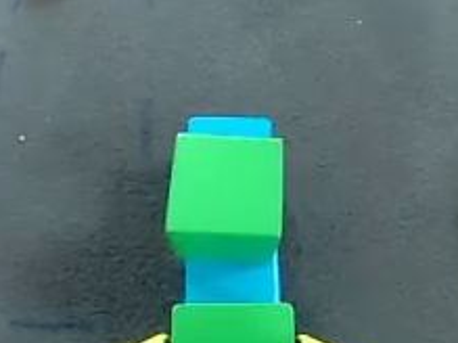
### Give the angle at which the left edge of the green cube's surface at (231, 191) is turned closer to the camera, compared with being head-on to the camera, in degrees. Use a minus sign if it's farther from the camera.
0

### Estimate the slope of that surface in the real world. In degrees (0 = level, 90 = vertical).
2°

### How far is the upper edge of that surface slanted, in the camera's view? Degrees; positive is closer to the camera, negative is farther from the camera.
-24

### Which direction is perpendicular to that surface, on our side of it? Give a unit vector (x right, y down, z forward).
x=0.00, y=-0.44, z=-0.90

